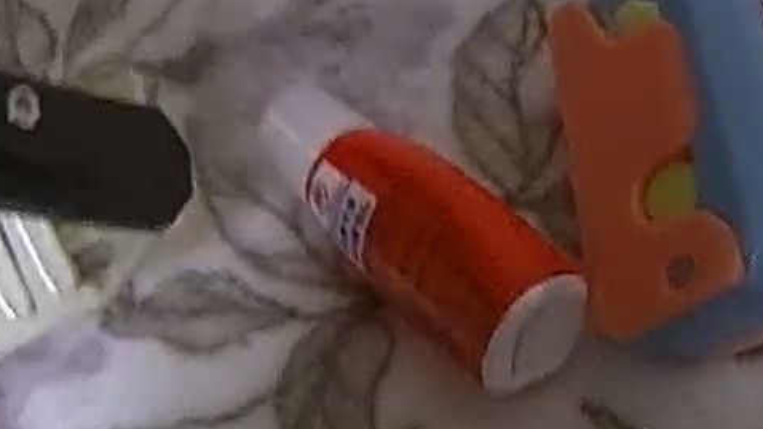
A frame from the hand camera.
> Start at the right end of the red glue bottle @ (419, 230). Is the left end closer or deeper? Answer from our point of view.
Deeper
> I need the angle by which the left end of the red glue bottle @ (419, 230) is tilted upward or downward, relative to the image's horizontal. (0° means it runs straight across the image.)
Up by 39°
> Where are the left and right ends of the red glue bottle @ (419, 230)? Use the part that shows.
(267, 108) and (573, 352)
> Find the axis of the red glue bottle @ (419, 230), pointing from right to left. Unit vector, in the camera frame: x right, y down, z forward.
x=-0.59, y=-0.48, z=0.65
